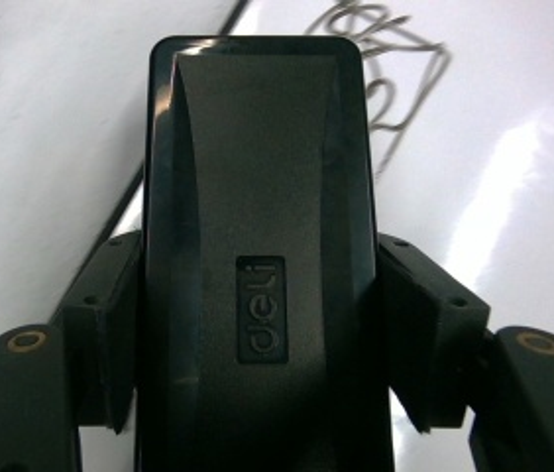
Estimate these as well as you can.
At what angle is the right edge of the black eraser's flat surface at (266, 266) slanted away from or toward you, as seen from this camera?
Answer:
7 degrees away from me.
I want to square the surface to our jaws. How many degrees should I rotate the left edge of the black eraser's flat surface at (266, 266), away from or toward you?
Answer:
Turn it 1 degree away from me.
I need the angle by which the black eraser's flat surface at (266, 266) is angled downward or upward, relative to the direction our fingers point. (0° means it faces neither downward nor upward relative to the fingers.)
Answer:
29 degrees upward.
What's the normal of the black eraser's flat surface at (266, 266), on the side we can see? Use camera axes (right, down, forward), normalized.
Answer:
[0.15, -0.20, -0.97]
